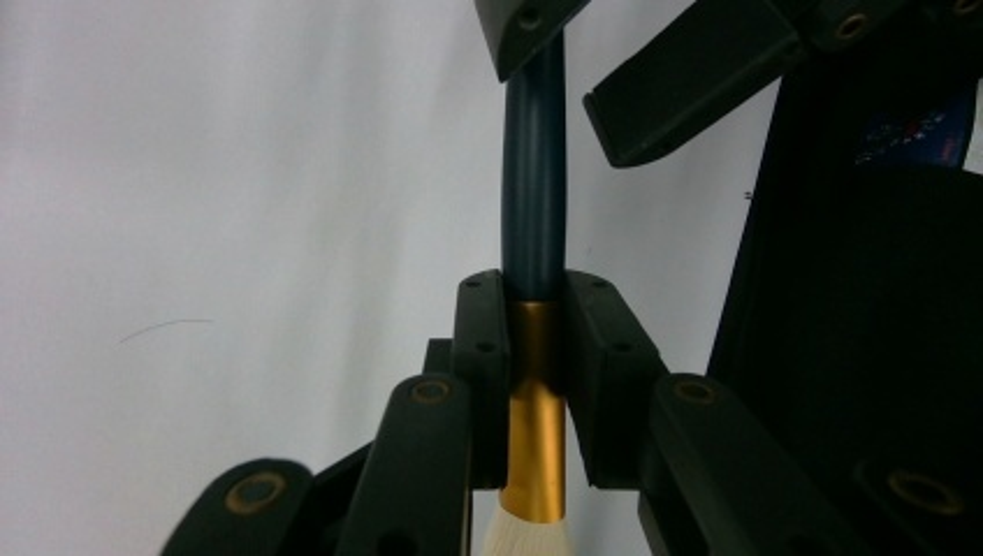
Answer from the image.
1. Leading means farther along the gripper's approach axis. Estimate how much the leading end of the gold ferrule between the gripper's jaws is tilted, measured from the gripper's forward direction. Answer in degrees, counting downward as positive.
-74
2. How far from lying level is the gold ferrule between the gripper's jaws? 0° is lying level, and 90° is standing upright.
3°
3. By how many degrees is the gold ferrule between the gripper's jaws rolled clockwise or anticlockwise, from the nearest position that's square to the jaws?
0°
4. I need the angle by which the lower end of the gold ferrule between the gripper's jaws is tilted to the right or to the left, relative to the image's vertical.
0°
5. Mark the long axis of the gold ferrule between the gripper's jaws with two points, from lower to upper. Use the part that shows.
(536, 521) and (537, 302)
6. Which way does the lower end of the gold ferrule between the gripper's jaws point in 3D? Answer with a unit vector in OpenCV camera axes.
x=0.00, y=1.00, z=0.03
